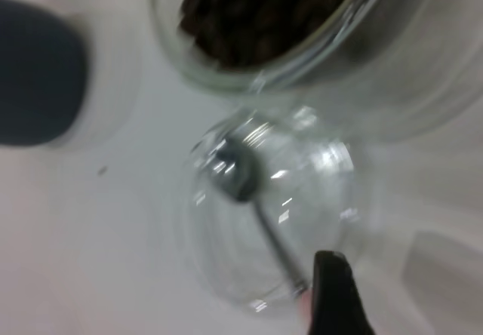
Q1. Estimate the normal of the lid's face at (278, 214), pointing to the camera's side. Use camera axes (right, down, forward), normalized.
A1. x=-0.62, y=-0.04, z=-0.78

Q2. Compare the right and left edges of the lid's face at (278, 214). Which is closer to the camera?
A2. right

